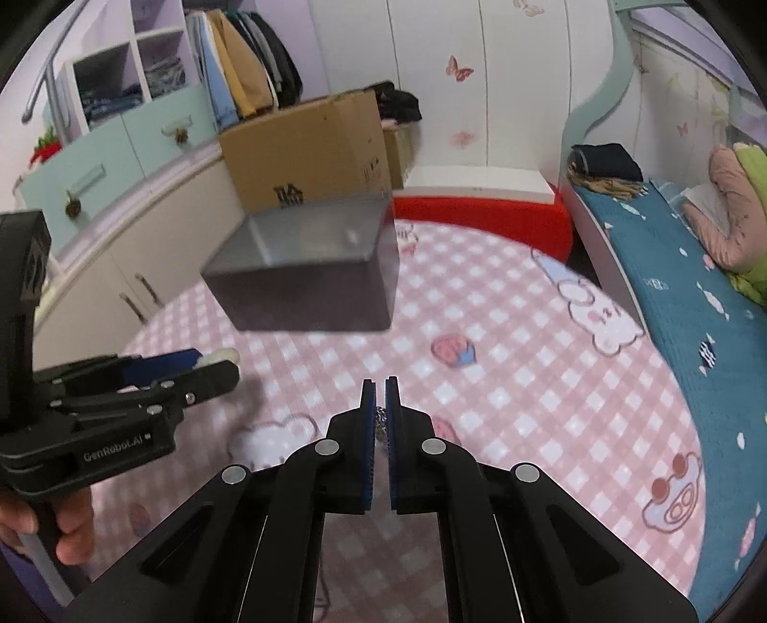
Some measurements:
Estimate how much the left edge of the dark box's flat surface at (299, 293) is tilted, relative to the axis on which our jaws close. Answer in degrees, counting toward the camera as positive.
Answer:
-7
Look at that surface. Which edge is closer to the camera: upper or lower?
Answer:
upper
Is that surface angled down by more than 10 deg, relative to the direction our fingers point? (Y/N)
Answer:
Y
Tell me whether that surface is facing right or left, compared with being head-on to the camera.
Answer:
left
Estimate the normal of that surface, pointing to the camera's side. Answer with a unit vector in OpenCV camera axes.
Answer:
(-0.12, 0.73, -0.68)
